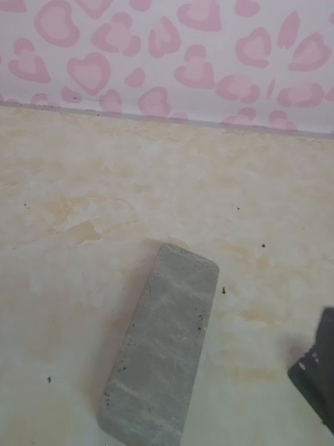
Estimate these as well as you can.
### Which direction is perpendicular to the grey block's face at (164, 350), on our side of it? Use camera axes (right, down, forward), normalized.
(0.13, -0.62, -0.77)

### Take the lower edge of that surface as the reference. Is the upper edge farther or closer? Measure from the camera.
Farther

